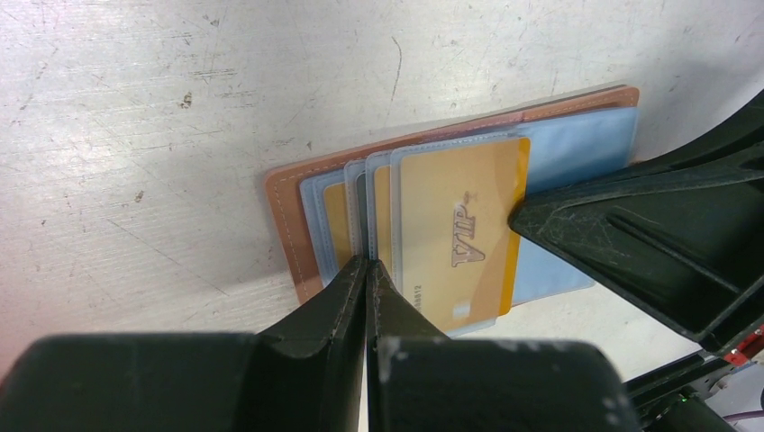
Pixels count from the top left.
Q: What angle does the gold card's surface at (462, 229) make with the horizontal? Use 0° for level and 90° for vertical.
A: 6°
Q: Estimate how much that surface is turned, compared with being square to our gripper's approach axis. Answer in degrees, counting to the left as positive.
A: -20
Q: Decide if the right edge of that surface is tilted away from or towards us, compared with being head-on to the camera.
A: away from us
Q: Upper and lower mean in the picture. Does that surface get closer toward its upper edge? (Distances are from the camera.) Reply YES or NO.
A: YES
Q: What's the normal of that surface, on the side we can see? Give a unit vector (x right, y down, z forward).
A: (0.30, 0.43, -0.85)
